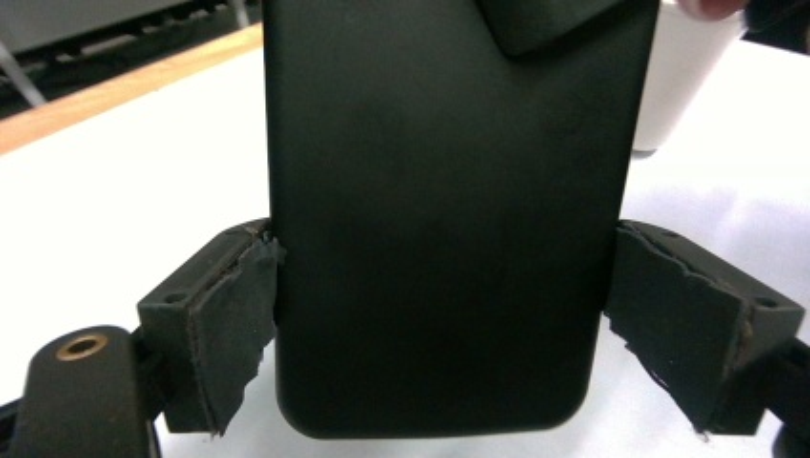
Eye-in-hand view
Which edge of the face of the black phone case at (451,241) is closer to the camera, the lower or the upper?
upper
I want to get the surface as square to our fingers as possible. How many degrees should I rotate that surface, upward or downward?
turn it down by 3°
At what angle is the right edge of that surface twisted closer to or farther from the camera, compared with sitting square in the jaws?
farther by 3°
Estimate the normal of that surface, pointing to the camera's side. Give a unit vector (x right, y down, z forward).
x=0.05, y=0.25, z=-0.97
